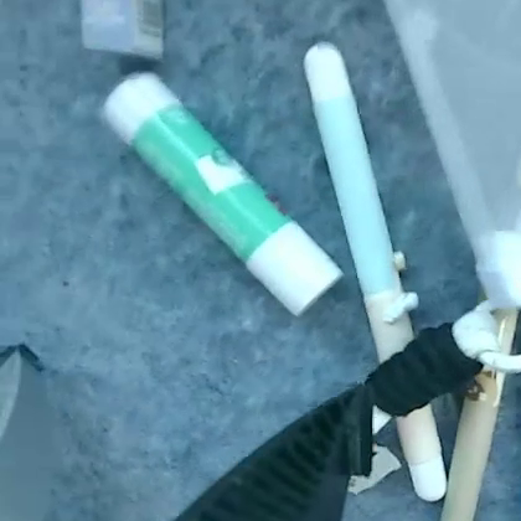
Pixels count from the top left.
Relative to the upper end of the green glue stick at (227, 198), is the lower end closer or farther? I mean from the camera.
Closer.

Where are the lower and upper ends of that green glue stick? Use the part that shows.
(319, 296) and (120, 83)

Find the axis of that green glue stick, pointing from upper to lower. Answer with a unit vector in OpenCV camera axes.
[0.65, 0.72, -0.25]

